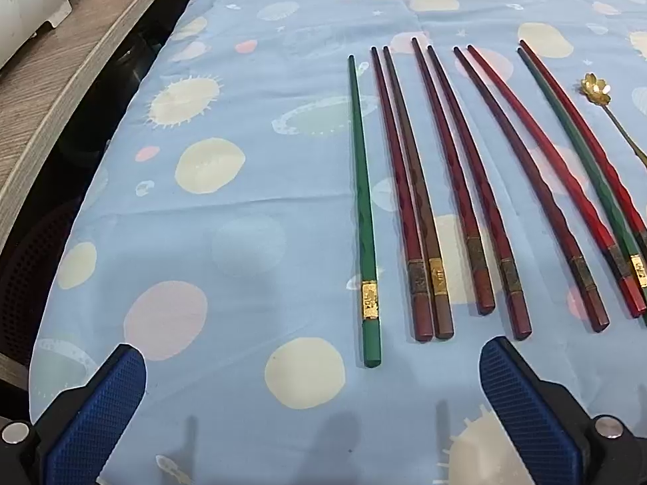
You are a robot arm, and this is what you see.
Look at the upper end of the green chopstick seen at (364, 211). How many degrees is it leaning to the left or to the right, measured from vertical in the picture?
4° left
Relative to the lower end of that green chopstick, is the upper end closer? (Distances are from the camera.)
no
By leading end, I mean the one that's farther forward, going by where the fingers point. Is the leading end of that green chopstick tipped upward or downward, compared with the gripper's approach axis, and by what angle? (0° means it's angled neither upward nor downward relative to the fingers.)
38° up
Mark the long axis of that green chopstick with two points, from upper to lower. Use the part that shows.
(350, 55) and (372, 367)
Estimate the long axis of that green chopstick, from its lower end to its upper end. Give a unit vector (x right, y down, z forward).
(0.01, -0.83, 0.55)
